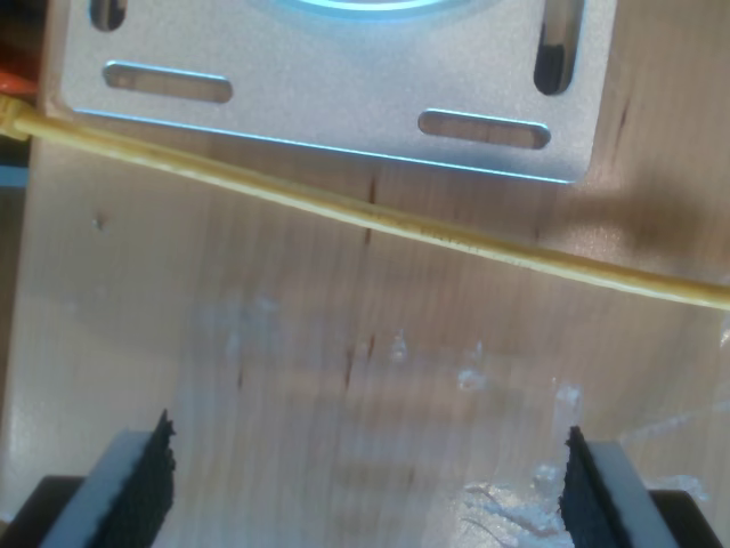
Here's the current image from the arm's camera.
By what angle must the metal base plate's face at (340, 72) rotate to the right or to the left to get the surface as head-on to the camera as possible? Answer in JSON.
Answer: {"turn": "right", "degrees": 3}
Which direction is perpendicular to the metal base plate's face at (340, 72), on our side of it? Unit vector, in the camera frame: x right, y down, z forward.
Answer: (-0.02, 0.14, -0.99)
